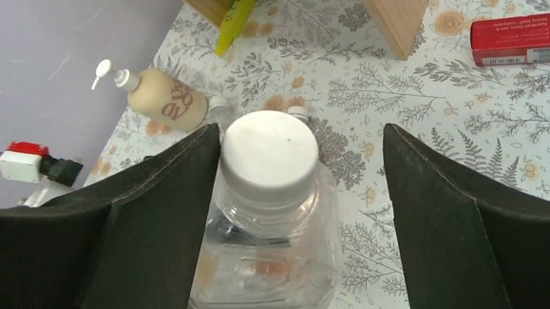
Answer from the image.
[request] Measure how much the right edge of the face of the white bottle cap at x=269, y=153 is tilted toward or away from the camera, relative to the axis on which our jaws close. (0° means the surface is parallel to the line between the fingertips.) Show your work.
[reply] Normal (right, down, forward): x=0.06, y=-0.52, z=-0.85
Line between the fingertips: x=1.00, y=0.01, z=-0.08
Result: 7 degrees away from the camera
